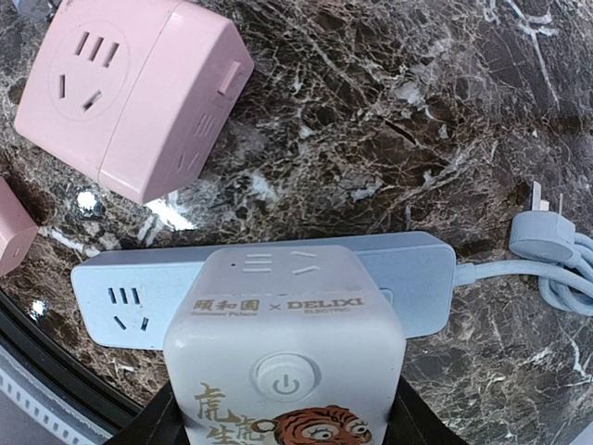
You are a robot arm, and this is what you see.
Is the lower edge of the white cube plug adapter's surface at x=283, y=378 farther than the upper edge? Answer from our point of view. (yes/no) yes
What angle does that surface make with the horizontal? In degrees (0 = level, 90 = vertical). 3°
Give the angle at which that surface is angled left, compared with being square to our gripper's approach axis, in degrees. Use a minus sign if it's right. -2
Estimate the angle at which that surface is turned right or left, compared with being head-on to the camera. 1° right
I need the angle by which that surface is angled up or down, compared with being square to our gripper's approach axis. 13° up
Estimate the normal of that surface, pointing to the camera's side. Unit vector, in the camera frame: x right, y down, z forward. (0.06, 0.21, -0.98)
